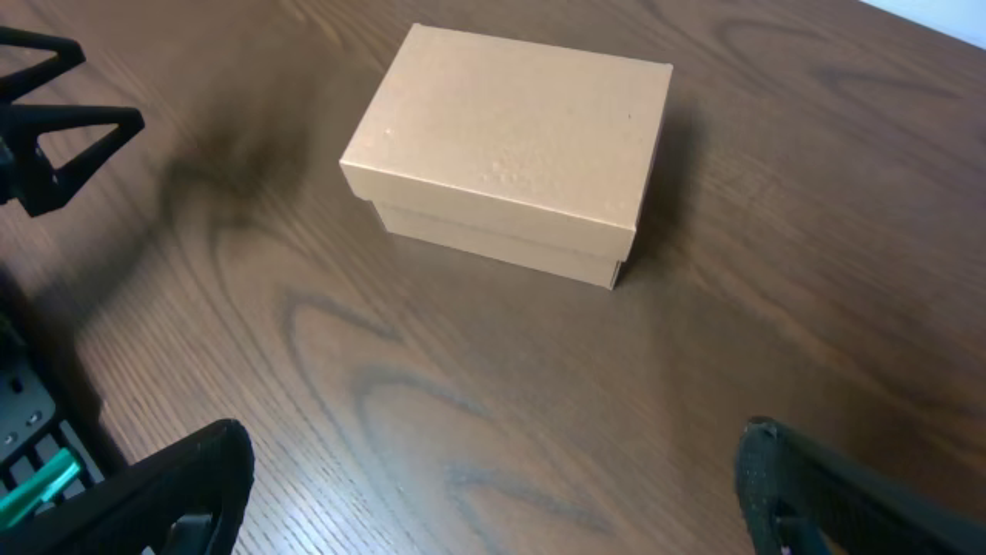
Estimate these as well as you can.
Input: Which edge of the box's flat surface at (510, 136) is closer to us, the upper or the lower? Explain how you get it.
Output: Normal (right, down, forward): (-0.09, -0.41, -0.91)
Result: The lower edge
